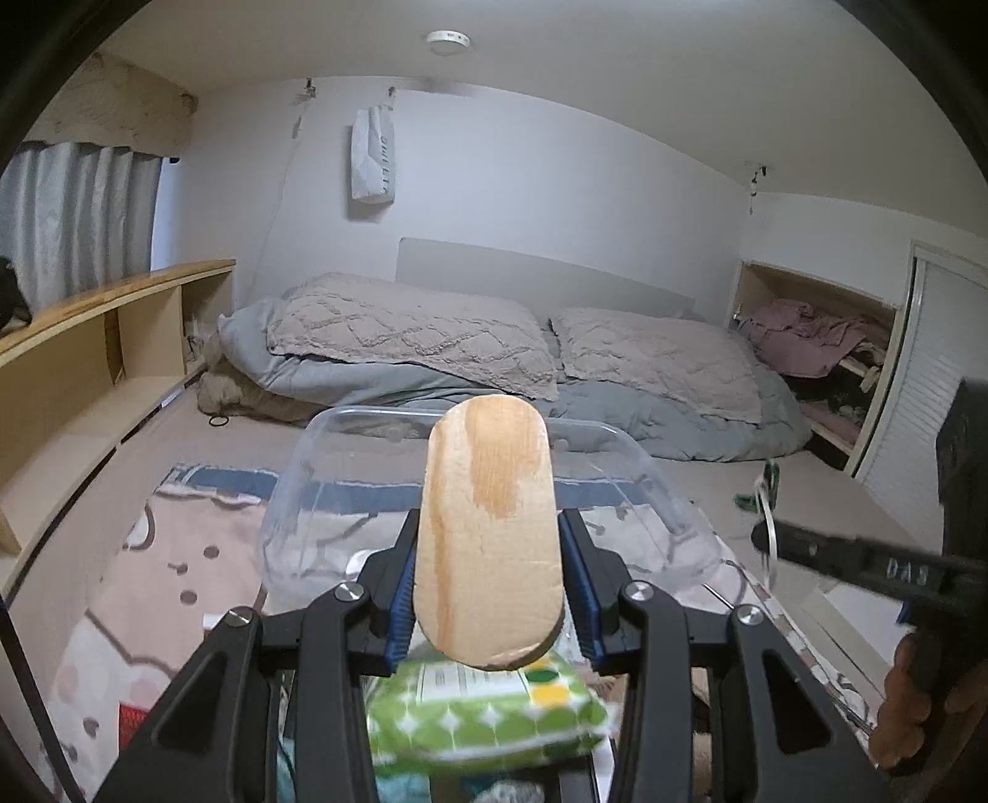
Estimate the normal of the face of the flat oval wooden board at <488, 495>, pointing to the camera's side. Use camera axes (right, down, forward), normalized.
x=-0.03, y=-0.67, z=-0.74

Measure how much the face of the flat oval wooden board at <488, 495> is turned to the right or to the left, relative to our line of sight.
To the left by 3°

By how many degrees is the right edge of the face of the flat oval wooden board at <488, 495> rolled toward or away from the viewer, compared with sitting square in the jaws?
Toward the viewer by 3°

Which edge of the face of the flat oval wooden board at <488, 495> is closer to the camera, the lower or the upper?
The lower edge

